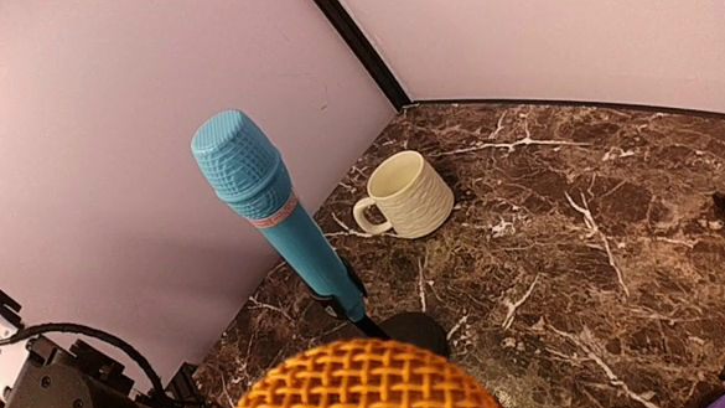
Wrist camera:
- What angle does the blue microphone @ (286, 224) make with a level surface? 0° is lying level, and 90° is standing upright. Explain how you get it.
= Ends: upper (207, 121); lower (368, 324)
Axis, lower to upper (right, down, forward): x=-0.32, y=-0.60, z=-0.74
Up: x=-0.57, y=-0.64, z=-0.52
Result: 71°
